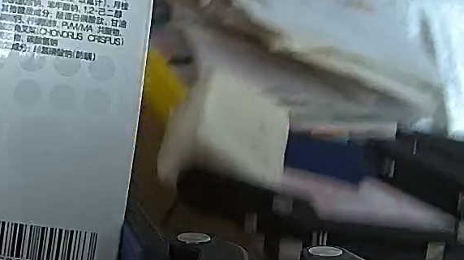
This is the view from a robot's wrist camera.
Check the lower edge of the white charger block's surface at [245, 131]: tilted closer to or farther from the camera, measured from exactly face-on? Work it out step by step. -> Normal (right, down, forward): (0.54, -0.61, -0.58)
Result: Closer to the camera
